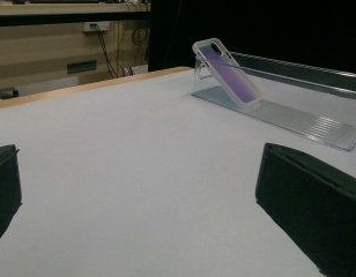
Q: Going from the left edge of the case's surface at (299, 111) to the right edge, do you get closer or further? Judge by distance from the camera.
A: further
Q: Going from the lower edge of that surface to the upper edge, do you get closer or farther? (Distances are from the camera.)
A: farther
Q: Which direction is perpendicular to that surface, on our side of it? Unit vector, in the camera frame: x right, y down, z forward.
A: x=0.14, y=-0.86, z=-0.50
